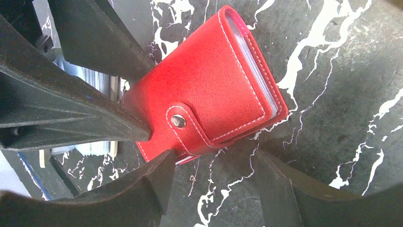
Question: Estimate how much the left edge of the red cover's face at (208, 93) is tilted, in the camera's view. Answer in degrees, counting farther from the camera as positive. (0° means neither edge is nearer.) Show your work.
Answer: Normal (right, down, forward): (-0.56, 0.16, -0.81)
Result: 32

